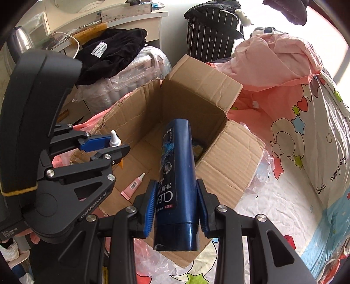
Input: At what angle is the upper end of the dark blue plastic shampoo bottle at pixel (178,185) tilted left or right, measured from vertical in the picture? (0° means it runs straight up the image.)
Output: 1 degree left.
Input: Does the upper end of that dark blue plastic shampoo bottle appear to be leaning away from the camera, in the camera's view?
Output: Yes.
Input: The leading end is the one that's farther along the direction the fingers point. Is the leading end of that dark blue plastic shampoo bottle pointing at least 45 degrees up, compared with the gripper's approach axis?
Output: No.
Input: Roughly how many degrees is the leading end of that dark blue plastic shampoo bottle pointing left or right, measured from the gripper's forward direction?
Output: 0 degrees.
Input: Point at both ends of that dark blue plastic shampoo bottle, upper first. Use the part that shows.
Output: (177,118) and (178,251)
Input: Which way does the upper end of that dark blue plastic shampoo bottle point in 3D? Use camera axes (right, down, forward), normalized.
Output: (0.00, -0.70, 0.71)
